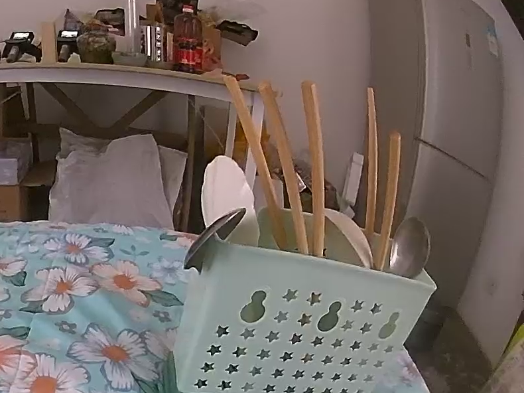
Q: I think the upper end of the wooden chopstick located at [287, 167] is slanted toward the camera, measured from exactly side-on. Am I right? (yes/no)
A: Yes.
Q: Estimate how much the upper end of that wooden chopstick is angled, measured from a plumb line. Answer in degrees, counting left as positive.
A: 23
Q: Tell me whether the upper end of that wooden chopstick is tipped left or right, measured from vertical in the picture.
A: Left.
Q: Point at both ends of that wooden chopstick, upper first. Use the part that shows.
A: [263, 81] and [302, 254]
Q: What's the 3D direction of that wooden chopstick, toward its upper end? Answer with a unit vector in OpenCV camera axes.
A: (-0.18, -0.86, -0.48)
